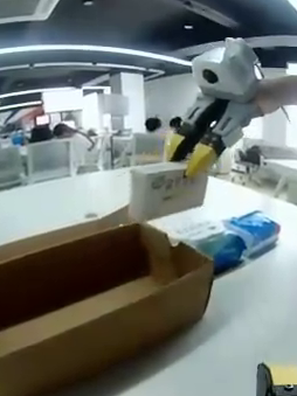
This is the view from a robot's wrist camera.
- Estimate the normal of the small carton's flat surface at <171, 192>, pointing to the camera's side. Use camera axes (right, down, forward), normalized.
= (0.61, 0.33, -0.72)
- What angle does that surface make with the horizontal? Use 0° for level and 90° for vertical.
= 85°
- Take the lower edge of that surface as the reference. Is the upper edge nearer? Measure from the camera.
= Yep
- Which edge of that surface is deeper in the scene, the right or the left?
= The right edge
